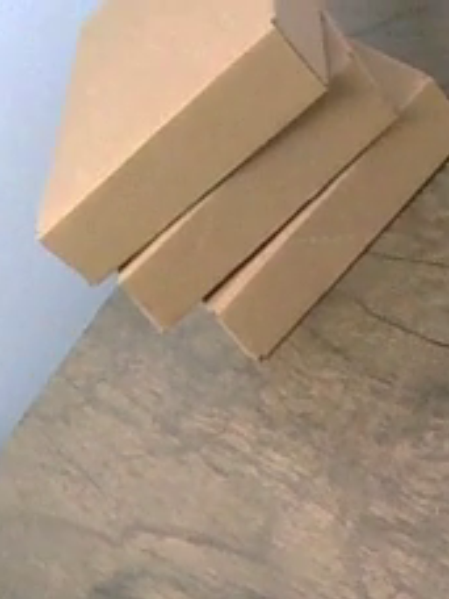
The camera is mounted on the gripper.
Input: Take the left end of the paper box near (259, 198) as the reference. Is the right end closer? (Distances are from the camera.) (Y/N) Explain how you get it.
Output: Ends: right (384, 87); left (138, 305)
Axis, left to right (right, down, forward): (0.74, -0.63, -0.25)
Result: Y
